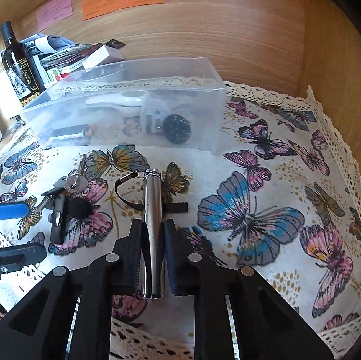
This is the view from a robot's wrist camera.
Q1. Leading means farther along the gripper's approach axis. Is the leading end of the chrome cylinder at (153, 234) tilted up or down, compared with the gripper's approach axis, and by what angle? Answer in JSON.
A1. {"direction": "up", "degrees": 42}

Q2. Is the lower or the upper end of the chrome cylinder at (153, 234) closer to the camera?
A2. Lower

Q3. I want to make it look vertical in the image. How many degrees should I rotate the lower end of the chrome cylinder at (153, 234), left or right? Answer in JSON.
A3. {"turn": "left", "degrees": 1}

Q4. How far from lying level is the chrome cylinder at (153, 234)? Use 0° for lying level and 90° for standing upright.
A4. 5°

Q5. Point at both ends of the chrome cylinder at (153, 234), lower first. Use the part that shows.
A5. (154, 298) and (152, 169)

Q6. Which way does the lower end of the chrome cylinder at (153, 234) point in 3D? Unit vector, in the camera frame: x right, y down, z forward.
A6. (0.10, 0.82, -0.56)

